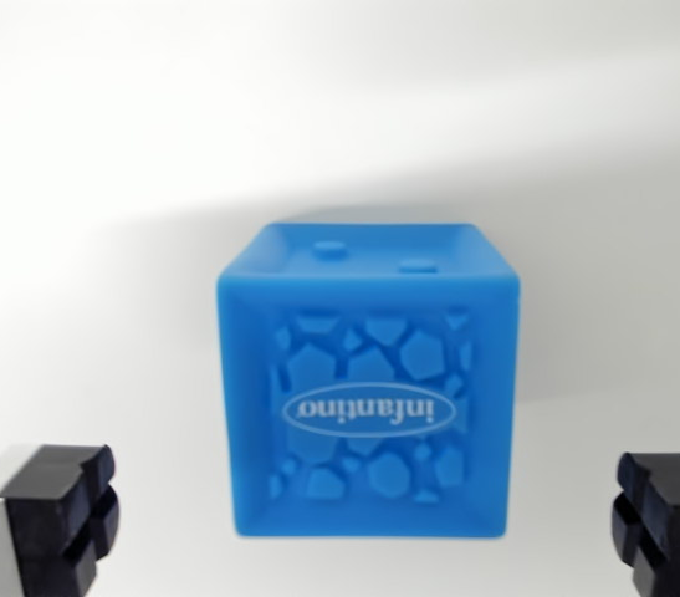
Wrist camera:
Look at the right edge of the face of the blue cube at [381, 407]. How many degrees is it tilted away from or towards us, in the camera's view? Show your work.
Normal (right, down, forward): x=-0.06, y=0.27, z=-0.96
Result: 0 deg
